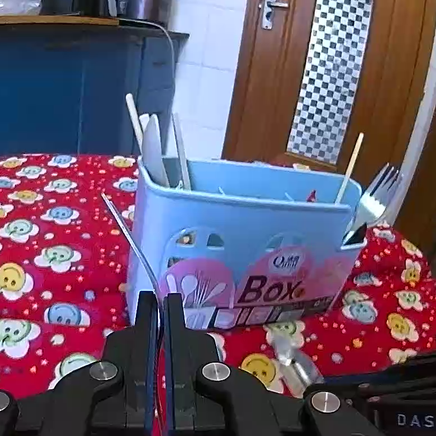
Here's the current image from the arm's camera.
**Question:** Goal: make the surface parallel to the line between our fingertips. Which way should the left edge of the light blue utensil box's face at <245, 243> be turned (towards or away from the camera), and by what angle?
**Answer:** turn it away from the camera by 8°

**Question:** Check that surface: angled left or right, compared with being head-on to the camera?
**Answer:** right

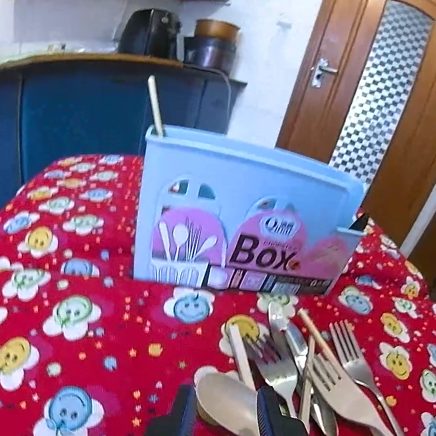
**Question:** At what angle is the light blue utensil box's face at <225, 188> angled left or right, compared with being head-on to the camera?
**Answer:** right by 8°

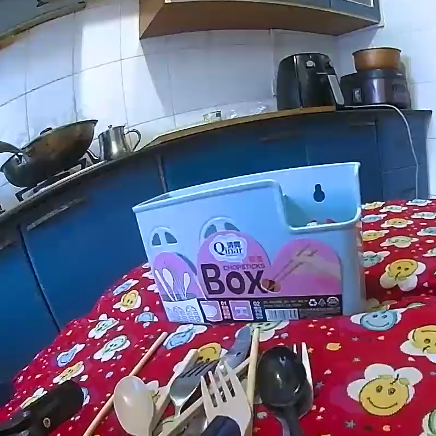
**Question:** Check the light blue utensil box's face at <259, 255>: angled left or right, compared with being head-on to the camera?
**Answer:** left

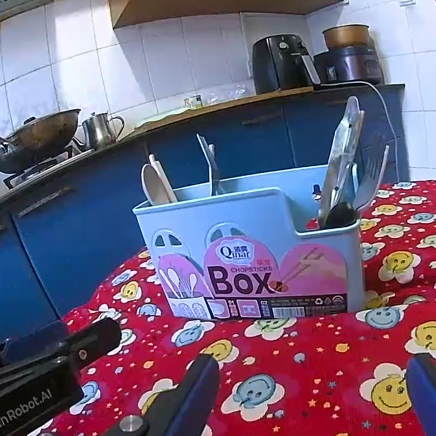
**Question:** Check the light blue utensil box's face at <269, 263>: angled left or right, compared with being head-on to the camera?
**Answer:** left

